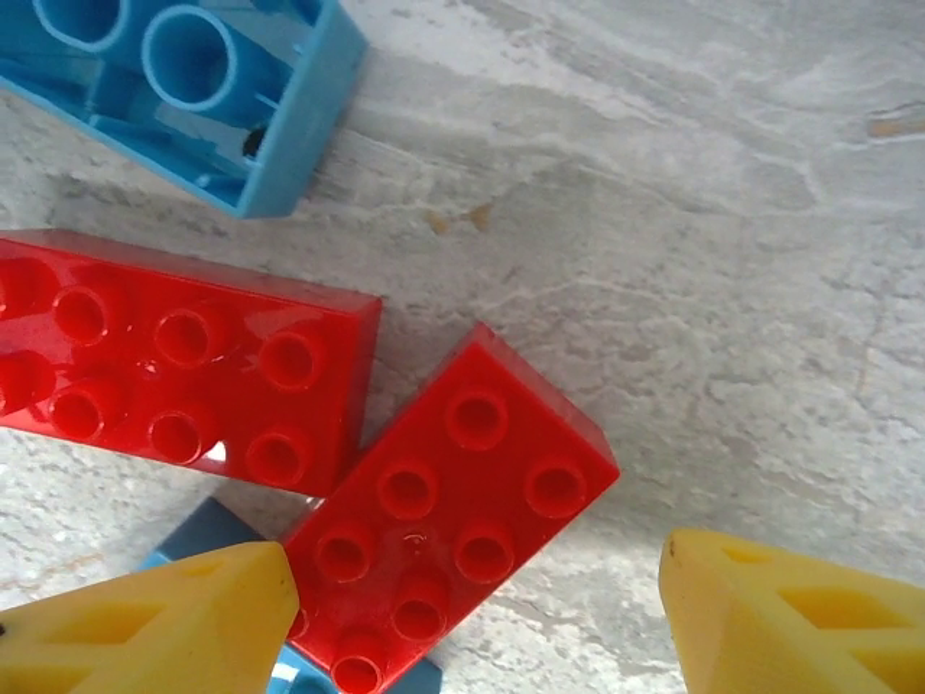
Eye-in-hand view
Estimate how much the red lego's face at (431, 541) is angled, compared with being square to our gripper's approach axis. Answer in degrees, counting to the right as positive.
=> -4
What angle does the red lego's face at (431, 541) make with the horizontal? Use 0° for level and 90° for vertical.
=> 1 degree
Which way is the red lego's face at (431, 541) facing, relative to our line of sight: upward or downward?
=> downward
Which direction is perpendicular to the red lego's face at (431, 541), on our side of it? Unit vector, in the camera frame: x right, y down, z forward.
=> [-0.07, 0.25, -0.97]
